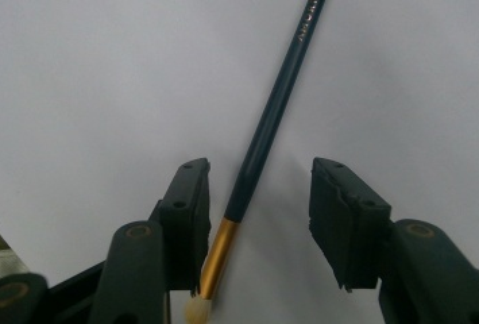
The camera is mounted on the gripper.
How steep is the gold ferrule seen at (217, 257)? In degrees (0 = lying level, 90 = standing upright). 1°.
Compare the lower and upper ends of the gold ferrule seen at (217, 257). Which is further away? Lower.
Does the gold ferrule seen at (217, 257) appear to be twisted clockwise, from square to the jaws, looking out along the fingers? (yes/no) Yes.
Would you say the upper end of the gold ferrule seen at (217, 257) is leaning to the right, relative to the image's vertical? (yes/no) Yes.
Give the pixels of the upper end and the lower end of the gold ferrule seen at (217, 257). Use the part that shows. (230, 219) and (204, 298)
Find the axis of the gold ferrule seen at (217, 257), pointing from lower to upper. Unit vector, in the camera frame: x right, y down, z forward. [0.31, -0.95, -0.09]
